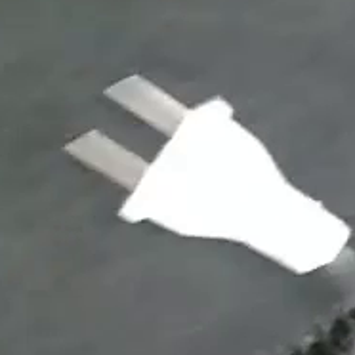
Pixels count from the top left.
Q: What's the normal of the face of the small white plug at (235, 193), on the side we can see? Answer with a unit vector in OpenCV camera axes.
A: [0.18, 0.25, -0.95]
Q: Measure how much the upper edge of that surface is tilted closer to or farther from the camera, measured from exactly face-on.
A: 16 degrees closer
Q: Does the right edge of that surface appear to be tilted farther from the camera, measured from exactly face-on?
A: yep
